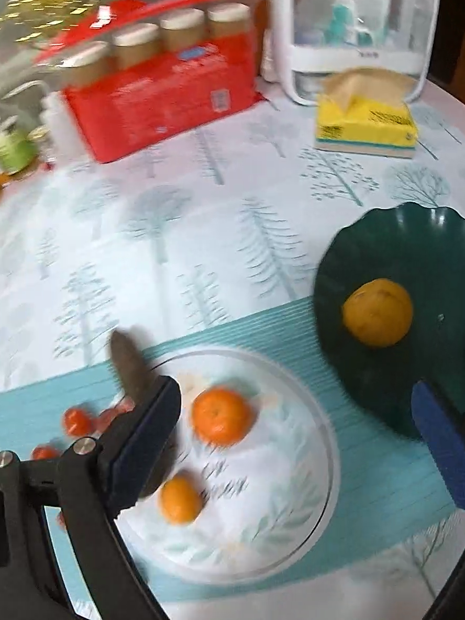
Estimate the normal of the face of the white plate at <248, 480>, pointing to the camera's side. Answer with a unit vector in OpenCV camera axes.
(-0.17, -0.45, -0.88)

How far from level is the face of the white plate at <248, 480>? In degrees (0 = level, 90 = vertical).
0°.

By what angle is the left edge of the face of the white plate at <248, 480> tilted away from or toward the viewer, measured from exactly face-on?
8° away from the viewer.

